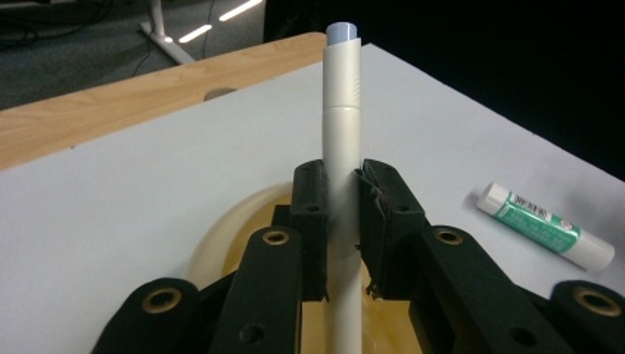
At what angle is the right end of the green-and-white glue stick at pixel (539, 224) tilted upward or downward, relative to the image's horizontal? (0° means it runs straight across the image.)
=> 30 degrees down
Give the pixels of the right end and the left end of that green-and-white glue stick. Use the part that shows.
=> (608, 264) and (483, 192)
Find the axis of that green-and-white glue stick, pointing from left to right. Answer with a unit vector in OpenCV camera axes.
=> [0.80, 0.53, -0.27]
